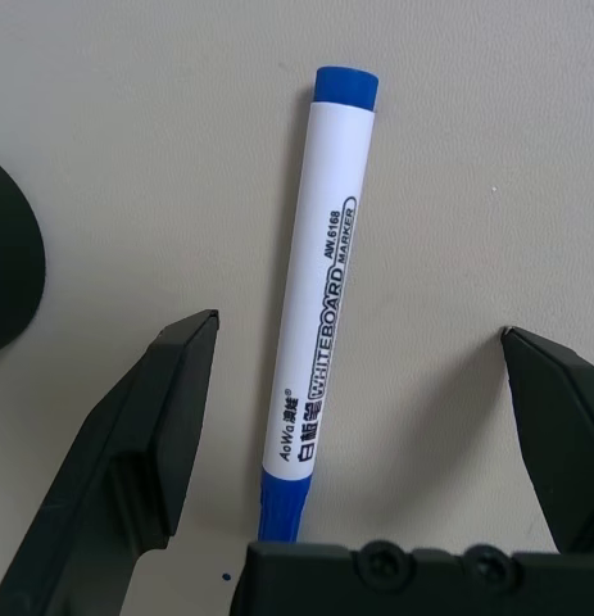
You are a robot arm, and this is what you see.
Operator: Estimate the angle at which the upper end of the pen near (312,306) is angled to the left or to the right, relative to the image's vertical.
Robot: right by 9 degrees
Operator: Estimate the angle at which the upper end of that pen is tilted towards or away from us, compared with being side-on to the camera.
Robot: towards by 19 degrees
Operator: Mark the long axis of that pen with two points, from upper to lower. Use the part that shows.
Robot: (348,68) and (277,542)
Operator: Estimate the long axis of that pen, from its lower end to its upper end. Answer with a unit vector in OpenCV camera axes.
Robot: [0.13, -0.95, -0.27]
